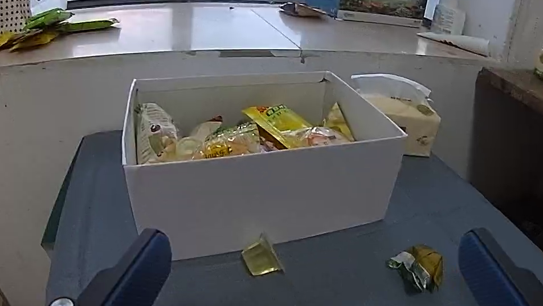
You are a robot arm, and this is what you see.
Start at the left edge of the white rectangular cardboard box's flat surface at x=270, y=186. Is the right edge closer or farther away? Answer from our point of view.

Farther away.

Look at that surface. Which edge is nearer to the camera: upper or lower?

The upper edge.

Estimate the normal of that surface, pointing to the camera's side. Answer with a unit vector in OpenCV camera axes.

(0.30, 0.52, -0.80)

